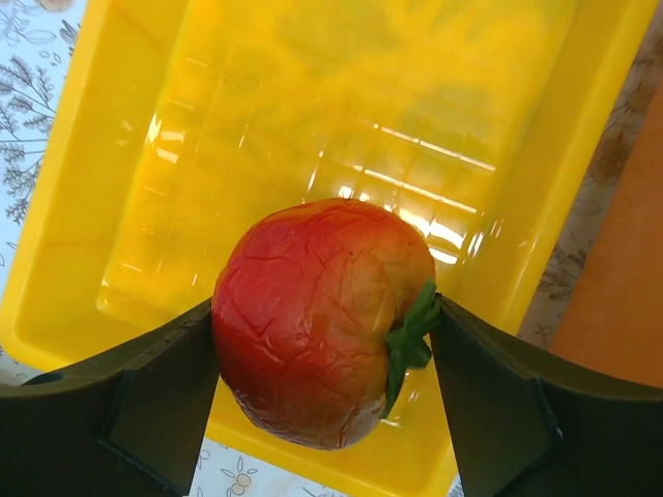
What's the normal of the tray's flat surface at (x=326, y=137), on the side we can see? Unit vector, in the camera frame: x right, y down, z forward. [-0.08, 0.07, -0.99]
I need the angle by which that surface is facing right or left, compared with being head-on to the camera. 5 degrees left
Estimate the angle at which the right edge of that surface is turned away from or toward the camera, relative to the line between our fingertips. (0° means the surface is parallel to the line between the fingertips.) 4 degrees toward
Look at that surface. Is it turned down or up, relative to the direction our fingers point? Up
